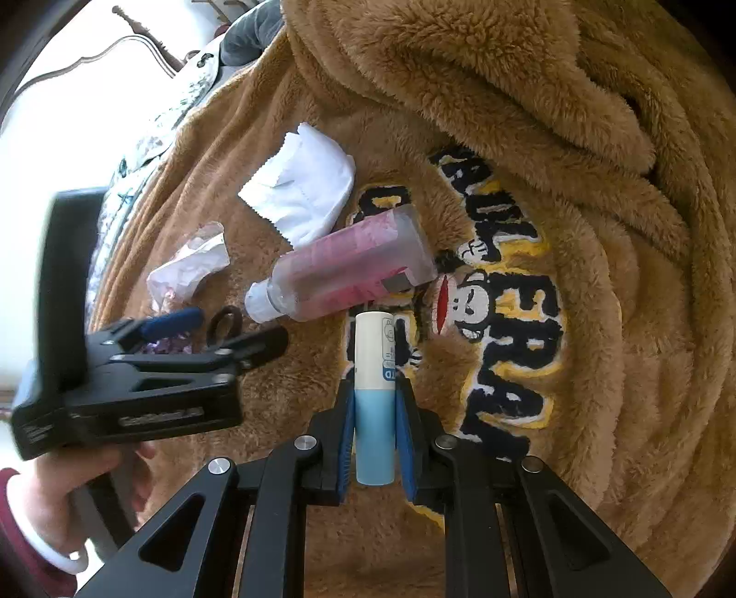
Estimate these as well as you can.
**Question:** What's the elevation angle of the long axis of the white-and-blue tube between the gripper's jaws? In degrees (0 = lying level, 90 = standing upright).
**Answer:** 4 degrees.

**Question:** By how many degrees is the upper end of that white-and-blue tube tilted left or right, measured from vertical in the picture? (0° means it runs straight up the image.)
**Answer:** 2 degrees left.

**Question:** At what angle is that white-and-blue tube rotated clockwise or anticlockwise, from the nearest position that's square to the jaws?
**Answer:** 2 degrees anticlockwise.

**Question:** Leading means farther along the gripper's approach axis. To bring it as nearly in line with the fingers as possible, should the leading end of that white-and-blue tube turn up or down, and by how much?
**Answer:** Turn it 55 degrees down.

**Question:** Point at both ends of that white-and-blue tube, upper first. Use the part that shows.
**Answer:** (372, 311) and (377, 486)

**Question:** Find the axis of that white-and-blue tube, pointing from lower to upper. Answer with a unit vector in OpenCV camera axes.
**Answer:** x=-0.02, y=-0.92, z=0.40

